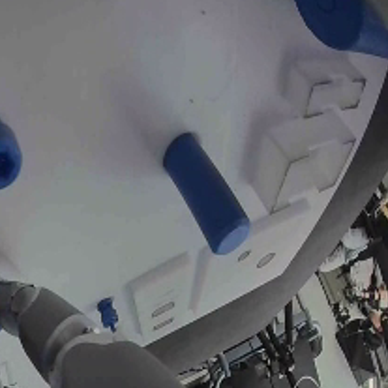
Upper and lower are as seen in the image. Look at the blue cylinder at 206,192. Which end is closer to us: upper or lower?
lower
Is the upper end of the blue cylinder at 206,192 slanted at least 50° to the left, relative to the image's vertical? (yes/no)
no
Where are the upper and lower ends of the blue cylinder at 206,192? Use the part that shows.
171,141 and 237,246
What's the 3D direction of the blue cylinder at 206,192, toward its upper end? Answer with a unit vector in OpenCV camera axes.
x=-0.53, y=-0.70, z=0.48
